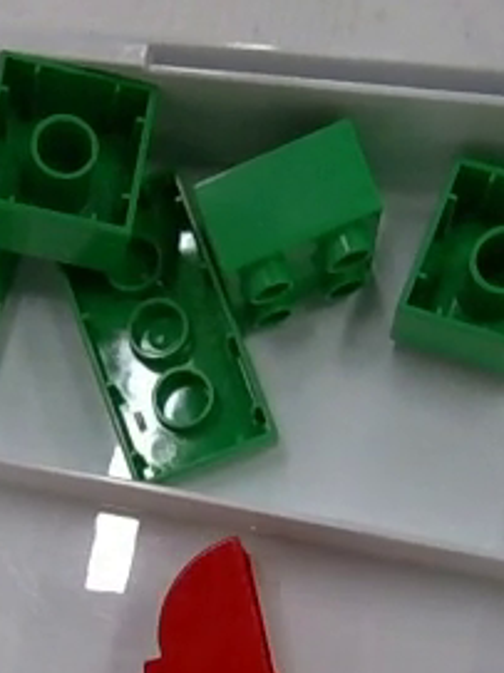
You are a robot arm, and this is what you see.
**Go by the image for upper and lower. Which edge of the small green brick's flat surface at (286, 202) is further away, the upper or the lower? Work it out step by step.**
Normal (right, down, forward): x=-0.06, y=-0.28, z=-0.96
Result: upper

